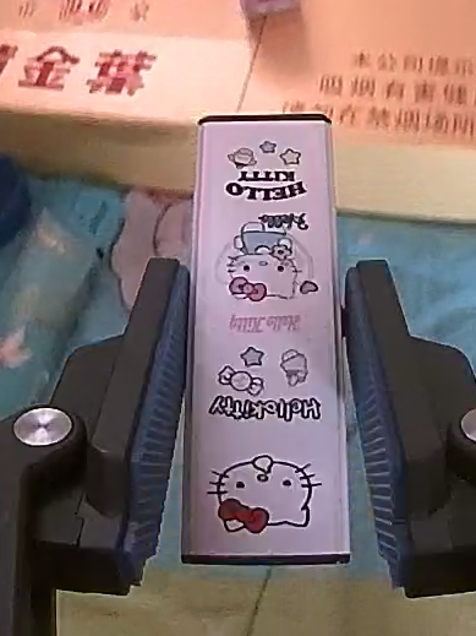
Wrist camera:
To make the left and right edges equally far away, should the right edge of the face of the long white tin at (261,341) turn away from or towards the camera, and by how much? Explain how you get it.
Normal (right, down, forward): x=-0.10, y=-0.32, z=-0.94
Result: Turn it away from the camera by 4 degrees
